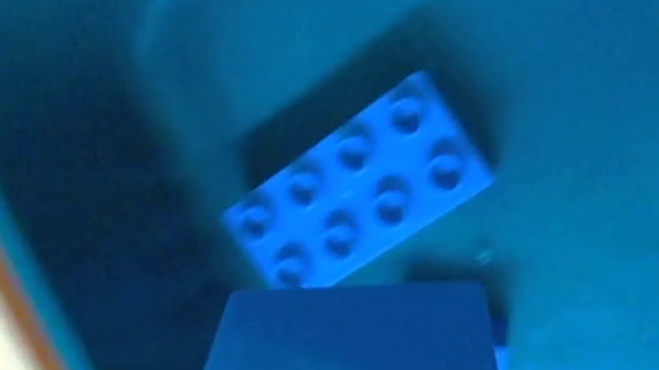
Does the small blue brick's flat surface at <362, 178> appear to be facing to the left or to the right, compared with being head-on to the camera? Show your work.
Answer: Normal (right, down, forward): x=-0.23, y=0.11, z=-0.97
Result: To the left.
